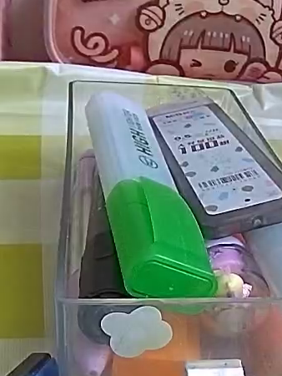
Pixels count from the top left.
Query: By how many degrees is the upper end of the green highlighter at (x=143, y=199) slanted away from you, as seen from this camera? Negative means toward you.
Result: 63
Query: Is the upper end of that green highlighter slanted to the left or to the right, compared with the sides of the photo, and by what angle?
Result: left by 18 degrees
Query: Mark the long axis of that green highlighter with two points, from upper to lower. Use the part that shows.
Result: (x=107, y=89) and (x=179, y=308)
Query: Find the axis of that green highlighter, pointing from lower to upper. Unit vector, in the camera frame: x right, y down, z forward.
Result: (-0.16, -0.47, 0.87)
